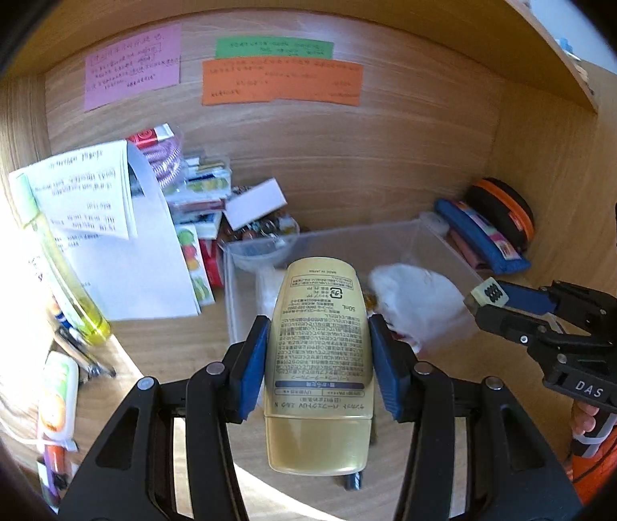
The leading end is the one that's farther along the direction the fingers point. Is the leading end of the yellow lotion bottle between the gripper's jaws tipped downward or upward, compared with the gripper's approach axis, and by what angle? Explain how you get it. Ends: upper (321, 257); lower (319, 475)
Axis, lower to upper (right, down, forward): (0.03, -0.81, 0.58)
Fingers: (0.03, -0.27, 0.96)
Result: upward by 39°
